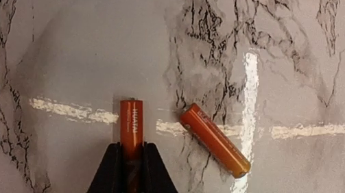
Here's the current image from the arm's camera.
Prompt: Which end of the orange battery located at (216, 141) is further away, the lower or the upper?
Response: The lower end

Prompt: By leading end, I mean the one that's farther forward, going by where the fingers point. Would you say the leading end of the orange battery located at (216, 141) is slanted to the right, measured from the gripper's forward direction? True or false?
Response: False

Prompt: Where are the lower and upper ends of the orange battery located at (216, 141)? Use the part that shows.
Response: (246, 173) and (186, 109)

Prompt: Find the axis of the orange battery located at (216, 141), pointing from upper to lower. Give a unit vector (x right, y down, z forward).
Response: [0.67, 0.73, 0.07]

